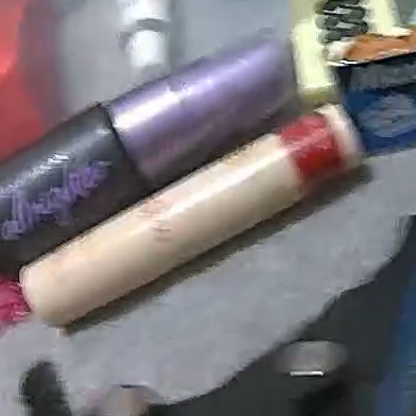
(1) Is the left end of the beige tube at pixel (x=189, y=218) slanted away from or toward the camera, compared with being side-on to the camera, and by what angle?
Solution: away from the camera by 11°
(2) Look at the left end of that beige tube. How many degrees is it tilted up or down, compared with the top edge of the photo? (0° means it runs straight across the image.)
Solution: down by 29°
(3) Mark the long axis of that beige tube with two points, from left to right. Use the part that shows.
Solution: (x=31, y=309) and (x=353, y=127)
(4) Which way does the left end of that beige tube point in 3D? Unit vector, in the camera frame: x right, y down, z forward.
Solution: (-0.87, 0.48, 0.14)
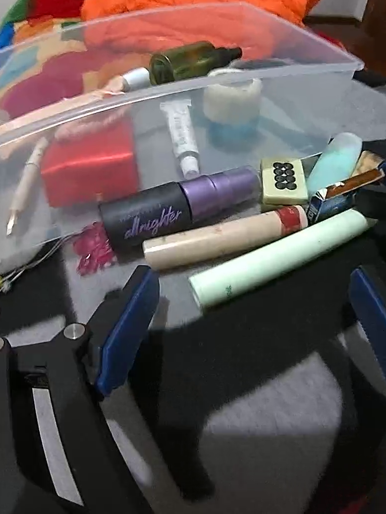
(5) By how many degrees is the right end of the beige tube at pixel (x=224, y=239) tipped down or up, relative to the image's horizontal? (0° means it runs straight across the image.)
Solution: up by 15°
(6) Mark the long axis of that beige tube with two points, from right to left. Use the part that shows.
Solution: (x=305, y=217) and (x=144, y=259)
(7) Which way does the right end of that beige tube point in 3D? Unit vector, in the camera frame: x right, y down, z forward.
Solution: (0.96, -0.26, 0.06)
